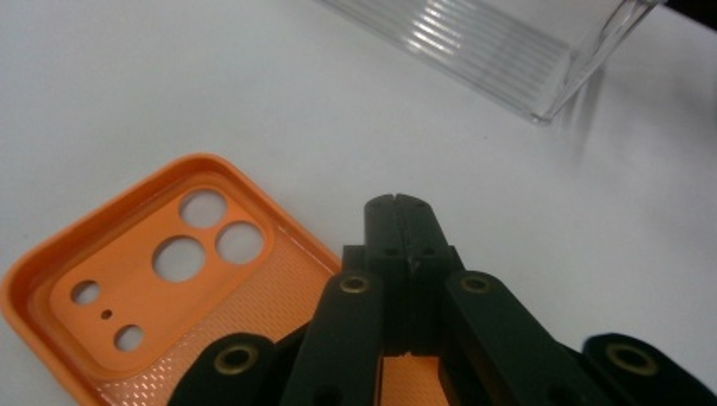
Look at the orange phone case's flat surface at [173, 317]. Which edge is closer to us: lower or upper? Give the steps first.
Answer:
Normal (right, down, forward): [0.22, -0.50, -0.84]
Result: the lower edge
